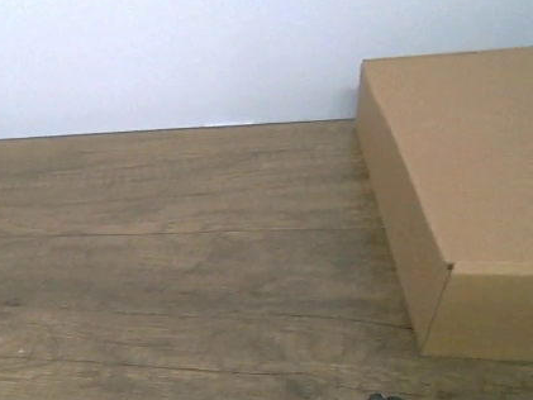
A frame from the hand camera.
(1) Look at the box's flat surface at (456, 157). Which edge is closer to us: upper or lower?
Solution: Lower.
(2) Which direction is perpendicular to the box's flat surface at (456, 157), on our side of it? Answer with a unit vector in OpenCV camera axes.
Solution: x=0.01, y=-0.82, z=-0.57
